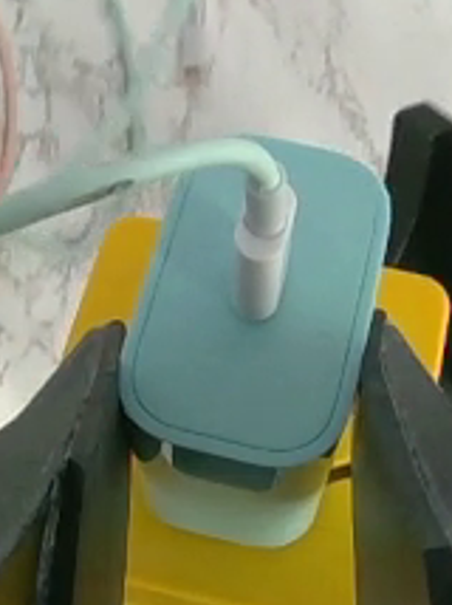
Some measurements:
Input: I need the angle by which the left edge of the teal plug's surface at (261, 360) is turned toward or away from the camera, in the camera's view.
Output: Toward by 3 degrees
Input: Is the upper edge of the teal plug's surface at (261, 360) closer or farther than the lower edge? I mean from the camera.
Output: Farther
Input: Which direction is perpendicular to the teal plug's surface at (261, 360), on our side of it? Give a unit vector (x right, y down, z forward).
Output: [0.01, -0.41, -0.91]
